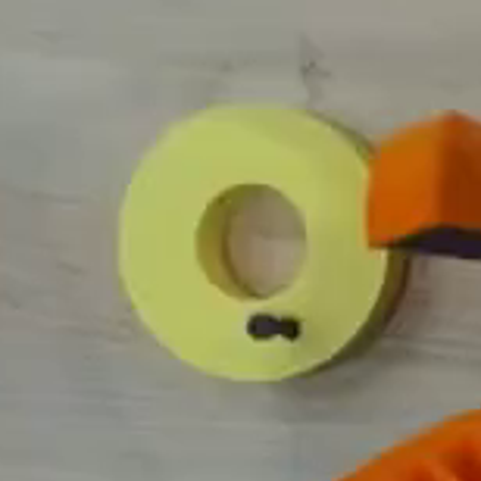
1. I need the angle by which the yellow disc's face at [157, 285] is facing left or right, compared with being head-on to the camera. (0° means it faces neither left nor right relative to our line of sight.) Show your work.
Normal (right, down, forward): (-0.50, -0.05, -0.87)
Result: 33° left
